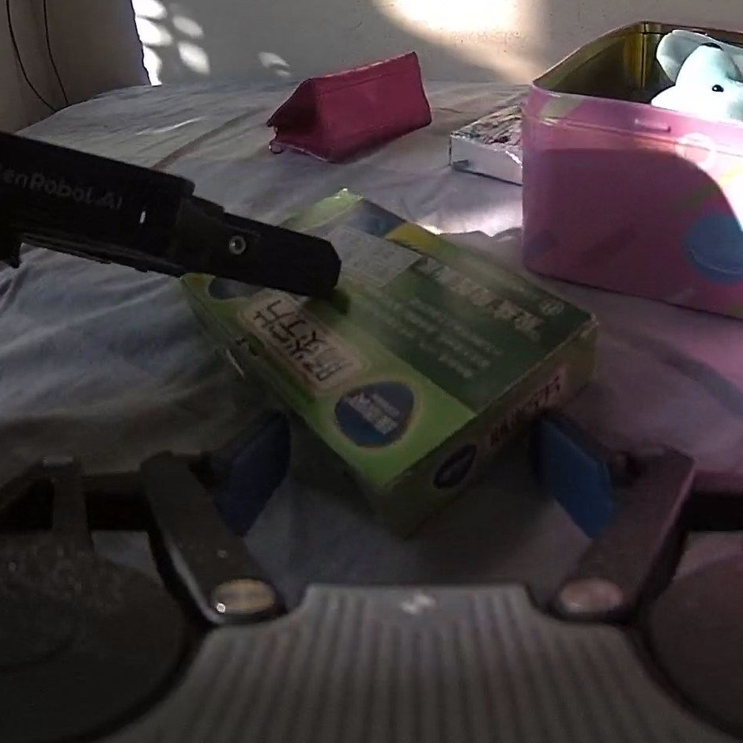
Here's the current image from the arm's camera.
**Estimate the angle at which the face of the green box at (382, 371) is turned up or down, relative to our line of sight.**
43° up.

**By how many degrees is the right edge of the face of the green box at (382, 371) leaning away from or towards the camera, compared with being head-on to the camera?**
14° towards.

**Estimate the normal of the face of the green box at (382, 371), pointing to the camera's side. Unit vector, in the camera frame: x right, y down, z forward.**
x=-0.19, y=-0.67, z=-0.72

